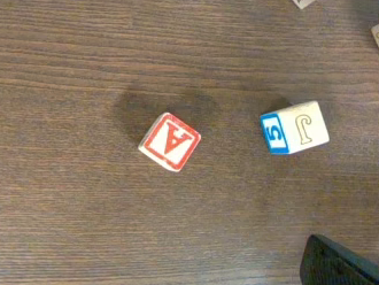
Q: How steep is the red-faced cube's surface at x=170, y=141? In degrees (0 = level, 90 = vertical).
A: 2°.
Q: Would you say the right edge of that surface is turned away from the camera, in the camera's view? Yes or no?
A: Yes.
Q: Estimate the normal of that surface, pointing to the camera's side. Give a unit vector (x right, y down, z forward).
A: (0.21, -0.04, -0.98)
